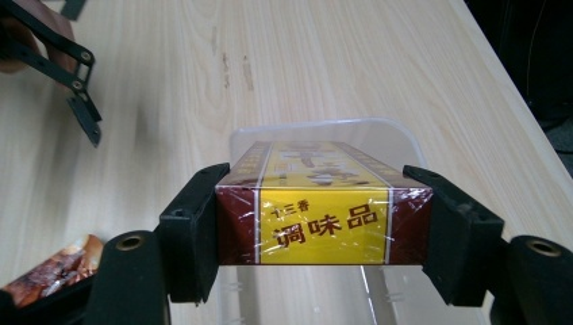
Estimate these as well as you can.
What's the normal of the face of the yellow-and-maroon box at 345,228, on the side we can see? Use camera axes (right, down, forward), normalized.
(0.03, 0.18, -0.98)
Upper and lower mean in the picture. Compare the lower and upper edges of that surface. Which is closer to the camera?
the upper edge
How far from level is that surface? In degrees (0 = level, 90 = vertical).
36 degrees
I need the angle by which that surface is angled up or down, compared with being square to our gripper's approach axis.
up by 7 degrees
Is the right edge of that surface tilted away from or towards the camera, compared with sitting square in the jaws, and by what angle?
away from the camera by 1 degree
